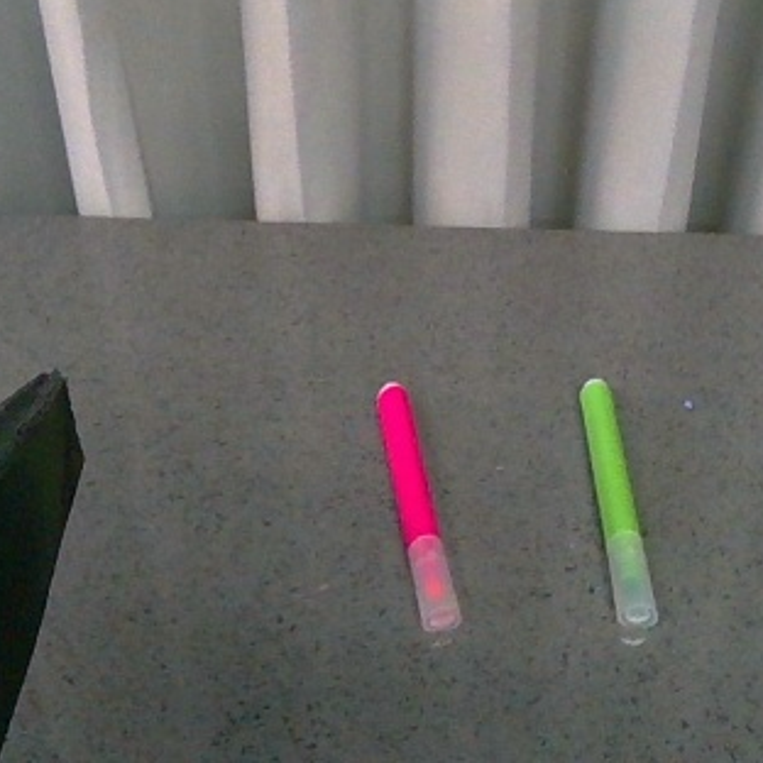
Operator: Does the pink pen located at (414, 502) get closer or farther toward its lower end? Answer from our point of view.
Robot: closer
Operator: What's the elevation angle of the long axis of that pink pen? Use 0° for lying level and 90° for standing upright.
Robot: 2°
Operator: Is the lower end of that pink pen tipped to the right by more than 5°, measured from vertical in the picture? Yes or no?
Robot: yes
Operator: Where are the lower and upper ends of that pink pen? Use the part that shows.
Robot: (444, 630) and (387, 383)
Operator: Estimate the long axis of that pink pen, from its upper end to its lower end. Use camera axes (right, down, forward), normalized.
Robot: x=0.15, y=0.66, z=-0.74
